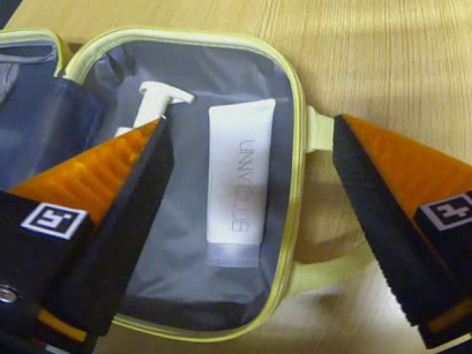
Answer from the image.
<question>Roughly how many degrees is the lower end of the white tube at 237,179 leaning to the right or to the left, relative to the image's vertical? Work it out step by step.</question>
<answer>Ends: lower 233,256; upper 241,98
Result: left by 3°</answer>
